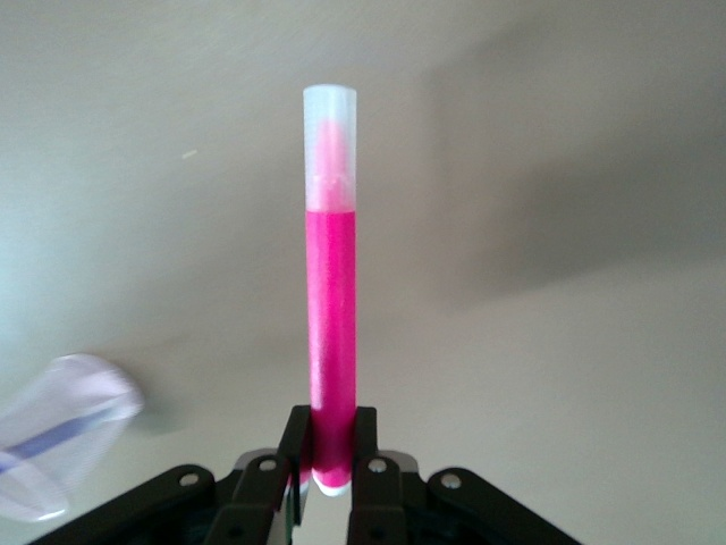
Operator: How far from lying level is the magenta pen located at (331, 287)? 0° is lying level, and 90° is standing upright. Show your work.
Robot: Ends: lower (334, 495); upper (330, 85)
Axis, upper to lower (right, down, forward): (0.00, 0.98, 0.18)
Up: (-0.22, 0.53, -0.82)
Result: 22°
